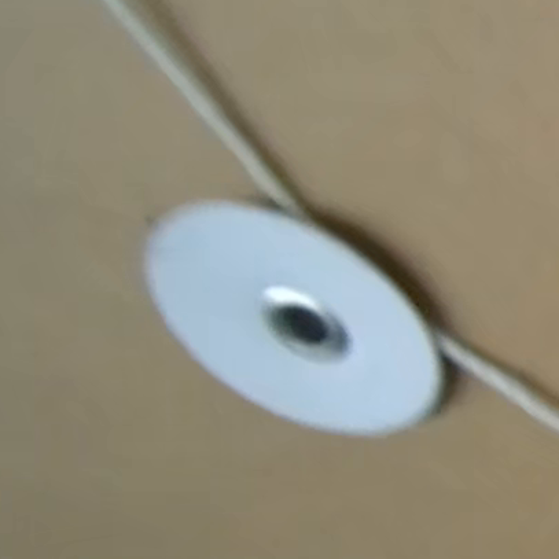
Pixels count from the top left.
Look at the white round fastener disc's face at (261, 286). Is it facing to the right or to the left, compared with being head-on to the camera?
to the left
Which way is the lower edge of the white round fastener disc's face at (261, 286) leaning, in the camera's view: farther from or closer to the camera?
farther from the camera
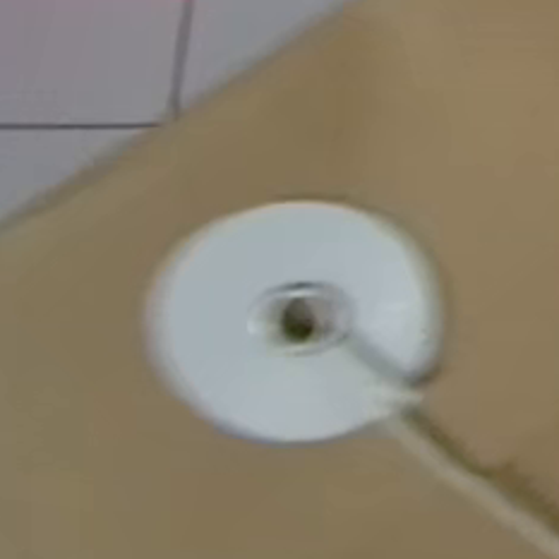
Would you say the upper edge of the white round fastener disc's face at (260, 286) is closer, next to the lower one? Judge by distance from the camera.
yes
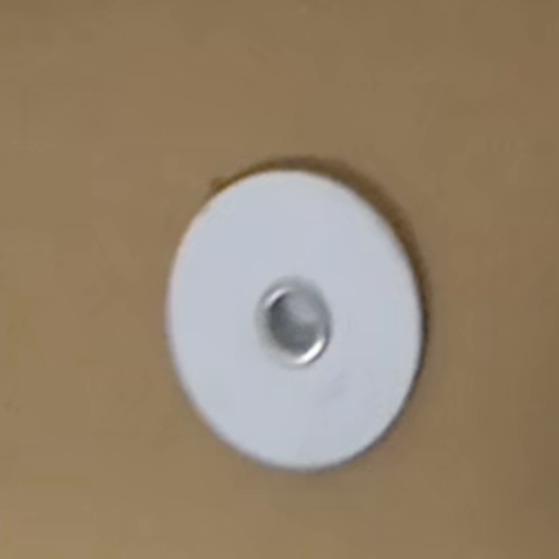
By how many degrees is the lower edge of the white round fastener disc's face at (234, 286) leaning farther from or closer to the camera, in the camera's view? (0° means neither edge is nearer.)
farther from the camera by 8 degrees
